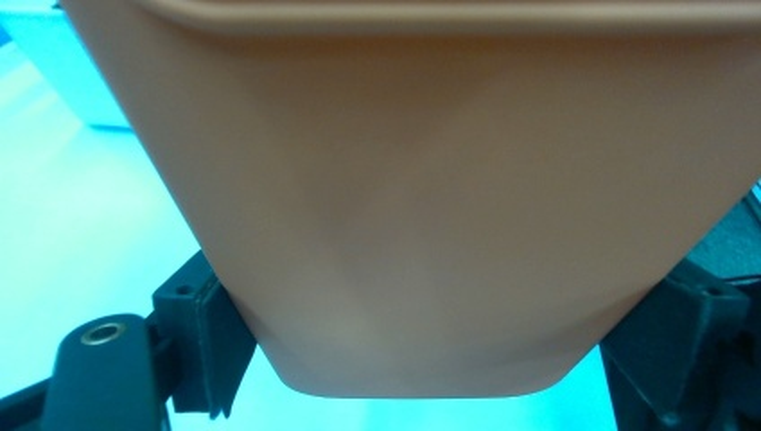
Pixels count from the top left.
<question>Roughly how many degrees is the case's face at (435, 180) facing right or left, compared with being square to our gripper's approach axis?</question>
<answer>left by 1 degree</answer>
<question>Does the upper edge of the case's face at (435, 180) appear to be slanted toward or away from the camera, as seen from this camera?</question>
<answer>toward the camera</answer>
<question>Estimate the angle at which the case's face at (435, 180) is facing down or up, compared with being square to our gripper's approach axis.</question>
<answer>down by 30 degrees</answer>
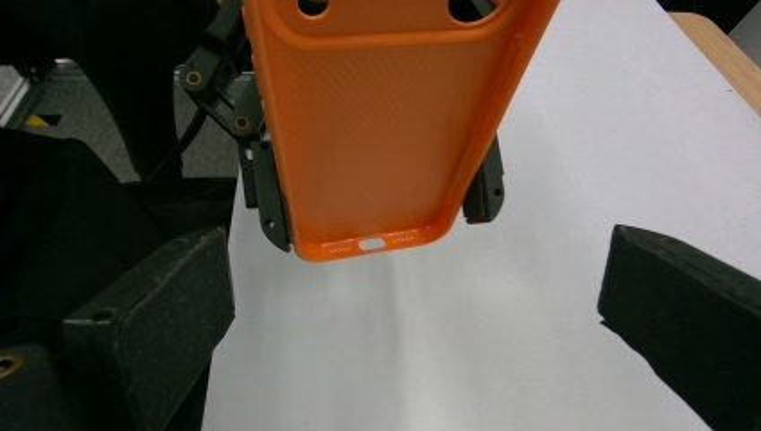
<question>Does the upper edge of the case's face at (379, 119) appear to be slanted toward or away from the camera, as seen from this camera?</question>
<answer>toward the camera</answer>
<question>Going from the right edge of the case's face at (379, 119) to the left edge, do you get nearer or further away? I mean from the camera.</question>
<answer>nearer</answer>
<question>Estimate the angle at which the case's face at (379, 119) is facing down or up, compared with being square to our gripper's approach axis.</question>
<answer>down by 39 degrees</answer>
